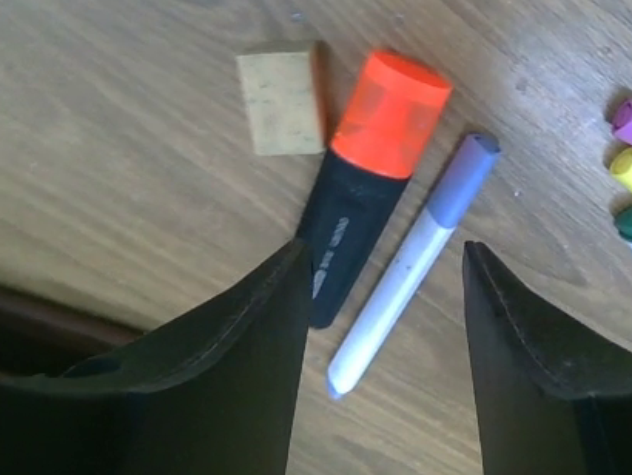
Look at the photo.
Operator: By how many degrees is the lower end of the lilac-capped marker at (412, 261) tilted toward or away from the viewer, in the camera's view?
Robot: 36° away from the viewer
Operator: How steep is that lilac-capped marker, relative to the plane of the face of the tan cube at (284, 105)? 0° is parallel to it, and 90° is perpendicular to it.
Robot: 0°
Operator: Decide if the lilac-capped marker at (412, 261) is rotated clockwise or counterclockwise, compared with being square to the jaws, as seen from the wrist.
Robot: clockwise
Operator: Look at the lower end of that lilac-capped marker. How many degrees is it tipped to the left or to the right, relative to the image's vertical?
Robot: 31° to the left
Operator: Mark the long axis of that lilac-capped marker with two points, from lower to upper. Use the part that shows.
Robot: (331, 396) and (488, 133)
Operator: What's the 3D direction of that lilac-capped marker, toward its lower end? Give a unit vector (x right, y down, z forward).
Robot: [-0.35, 0.73, 0.58]
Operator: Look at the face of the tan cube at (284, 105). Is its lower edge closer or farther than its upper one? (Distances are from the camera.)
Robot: farther
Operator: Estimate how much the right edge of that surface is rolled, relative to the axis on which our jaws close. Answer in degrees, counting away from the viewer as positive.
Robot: -2
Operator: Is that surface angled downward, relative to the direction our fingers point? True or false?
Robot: false
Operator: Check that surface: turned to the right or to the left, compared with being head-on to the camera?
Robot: to the left
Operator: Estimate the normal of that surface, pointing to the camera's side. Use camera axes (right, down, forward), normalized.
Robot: [-0.17, 0.56, -0.81]
